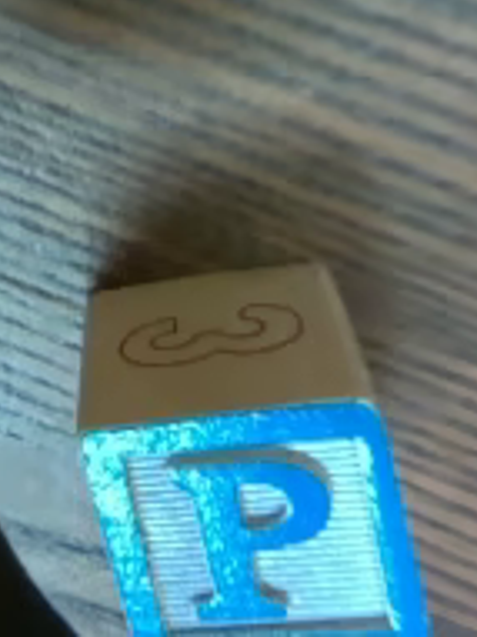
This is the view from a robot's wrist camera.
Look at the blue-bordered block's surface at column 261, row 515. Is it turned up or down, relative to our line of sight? down
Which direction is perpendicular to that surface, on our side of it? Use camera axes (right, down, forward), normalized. x=0.08, y=0.45, z=-0.89
